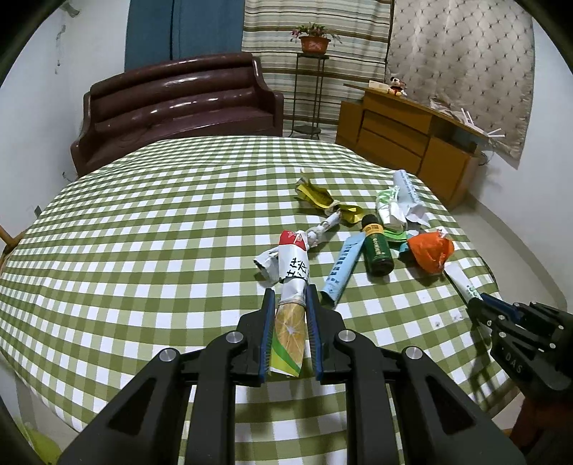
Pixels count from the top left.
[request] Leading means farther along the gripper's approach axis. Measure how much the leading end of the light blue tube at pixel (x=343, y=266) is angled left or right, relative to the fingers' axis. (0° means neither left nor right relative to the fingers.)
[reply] 29 degrees right.
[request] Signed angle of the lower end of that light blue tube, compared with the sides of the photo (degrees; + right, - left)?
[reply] -24
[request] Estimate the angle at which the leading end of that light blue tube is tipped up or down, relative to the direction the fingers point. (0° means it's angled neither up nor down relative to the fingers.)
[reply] 23 degrees up.
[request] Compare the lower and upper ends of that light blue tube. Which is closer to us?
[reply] Lower.
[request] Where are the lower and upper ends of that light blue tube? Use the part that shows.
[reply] (x=327, y=301) and (x=359, y=230)
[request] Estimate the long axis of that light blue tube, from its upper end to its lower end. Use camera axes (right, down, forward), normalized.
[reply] x=-0.47, y=0.52, z=-0.72
